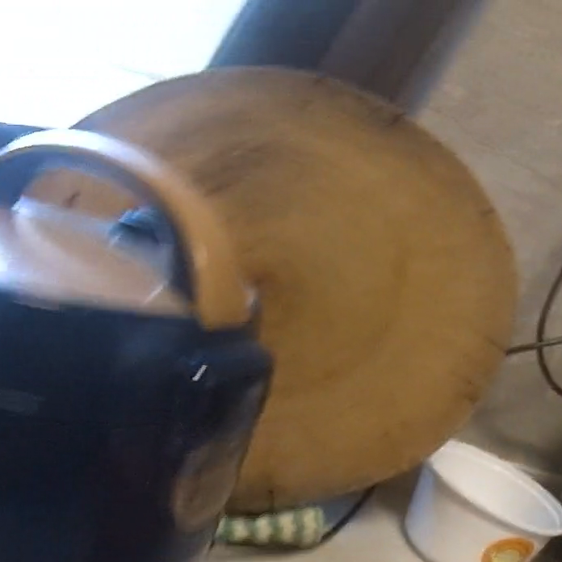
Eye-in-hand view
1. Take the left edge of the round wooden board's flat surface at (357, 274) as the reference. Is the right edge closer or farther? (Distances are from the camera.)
Farther
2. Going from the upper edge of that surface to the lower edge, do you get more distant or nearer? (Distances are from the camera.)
Nearer
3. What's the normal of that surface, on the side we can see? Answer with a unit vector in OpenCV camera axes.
x=0.08, y=-0.18, z=-0.98
